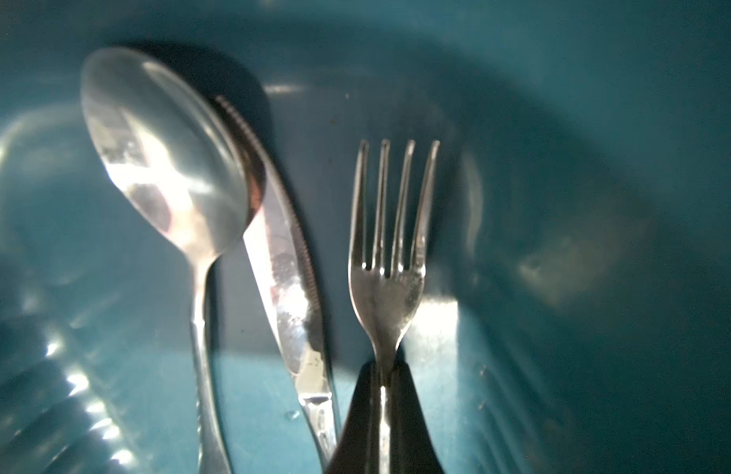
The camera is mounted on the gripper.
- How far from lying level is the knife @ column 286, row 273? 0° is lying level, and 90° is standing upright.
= 1°
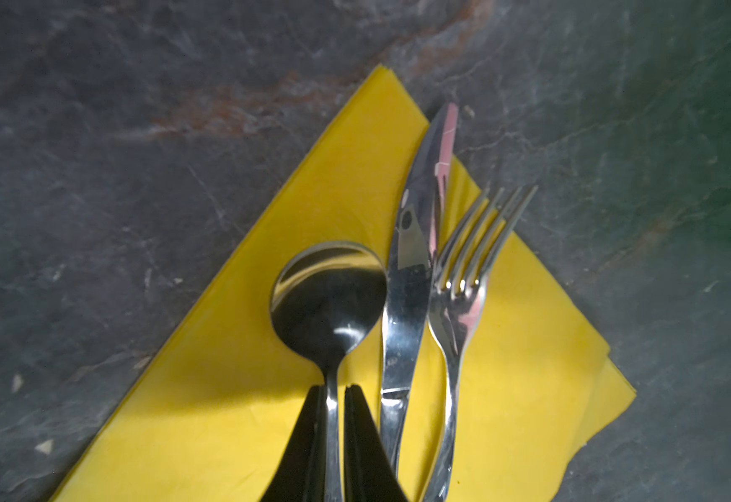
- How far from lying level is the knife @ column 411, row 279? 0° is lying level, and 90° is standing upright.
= 0°
